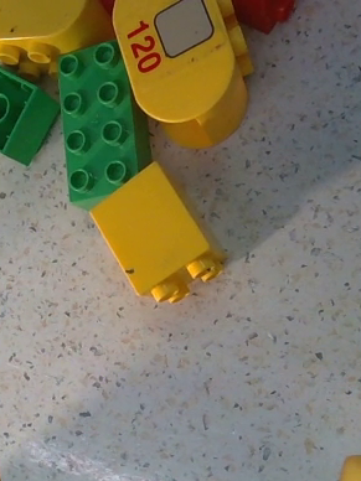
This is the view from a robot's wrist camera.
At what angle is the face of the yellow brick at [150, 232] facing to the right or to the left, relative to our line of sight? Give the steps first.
Normal (right, down, forward): [-0.27, -0.15, -0.95]
Result: left by 20 degrees

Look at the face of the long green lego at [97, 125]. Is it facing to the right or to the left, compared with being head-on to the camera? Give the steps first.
Normal (right, down, forward): [-0.28, -0.13, -0.95]
Result: left

